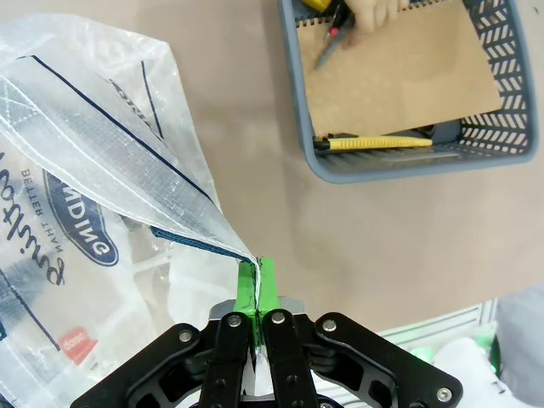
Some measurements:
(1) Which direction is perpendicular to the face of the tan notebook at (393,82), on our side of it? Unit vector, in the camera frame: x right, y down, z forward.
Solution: x=-0.25, y=0.26, z=-0.93
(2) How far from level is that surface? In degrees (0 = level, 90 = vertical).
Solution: 16°
